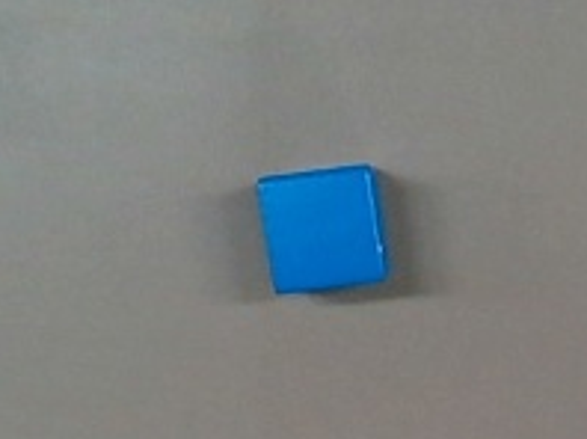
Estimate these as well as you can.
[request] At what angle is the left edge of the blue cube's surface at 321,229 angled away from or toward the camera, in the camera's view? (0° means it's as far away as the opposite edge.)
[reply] 7 degrees away
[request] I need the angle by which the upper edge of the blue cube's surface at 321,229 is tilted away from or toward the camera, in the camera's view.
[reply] 2 degrees toward
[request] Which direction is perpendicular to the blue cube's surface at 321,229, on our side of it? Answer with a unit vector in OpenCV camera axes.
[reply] x=-0.14, y=0.03, z=-0.99
